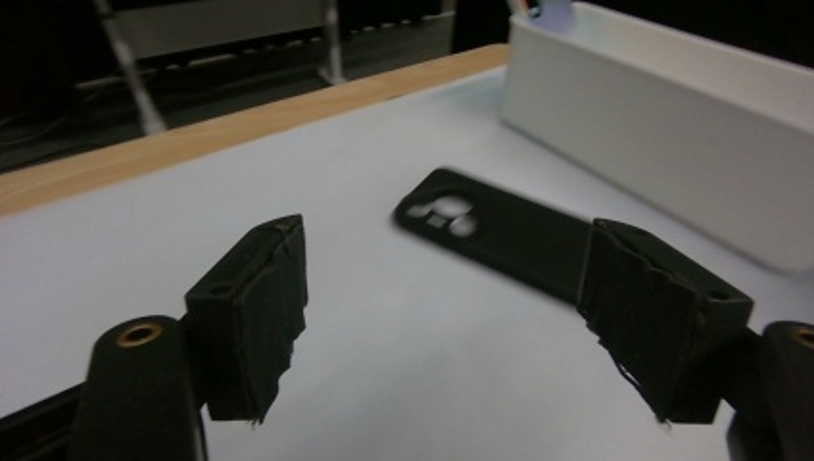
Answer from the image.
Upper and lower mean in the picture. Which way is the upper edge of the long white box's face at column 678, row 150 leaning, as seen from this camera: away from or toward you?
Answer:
Toward me
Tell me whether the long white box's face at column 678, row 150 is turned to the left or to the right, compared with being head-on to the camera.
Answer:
To the left
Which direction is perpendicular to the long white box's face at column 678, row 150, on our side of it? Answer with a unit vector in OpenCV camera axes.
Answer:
(-0.77, 0.46, -0.44)
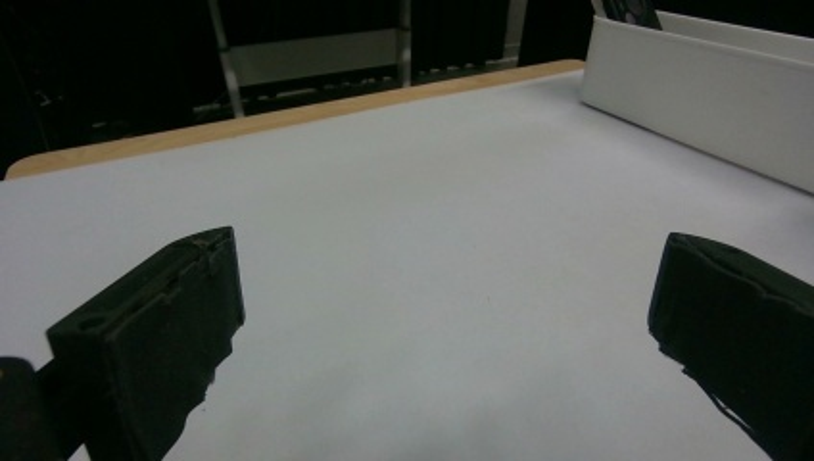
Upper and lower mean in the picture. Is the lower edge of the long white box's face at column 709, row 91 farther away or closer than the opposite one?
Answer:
Farther away
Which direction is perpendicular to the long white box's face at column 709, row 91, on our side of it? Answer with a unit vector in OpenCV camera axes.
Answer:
(-0.84, 0.36, -0.41)
